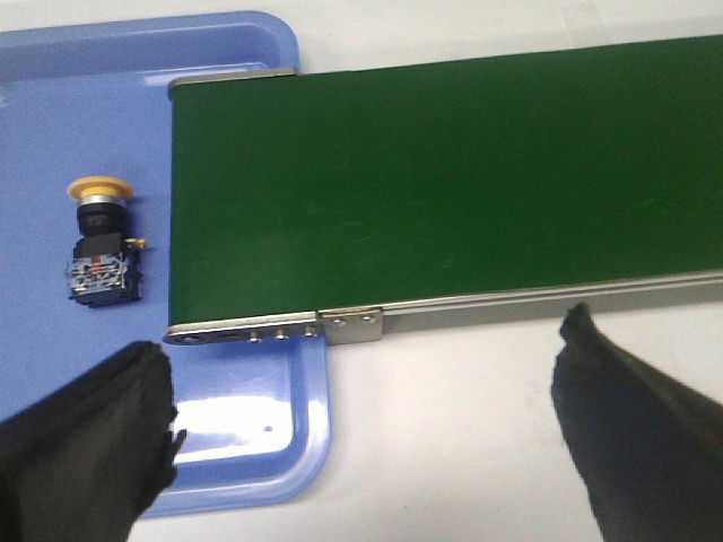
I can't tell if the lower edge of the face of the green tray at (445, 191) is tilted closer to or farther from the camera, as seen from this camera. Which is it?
closer

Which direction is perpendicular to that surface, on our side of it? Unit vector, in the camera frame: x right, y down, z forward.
(-0.03, -0.32, -0.95)

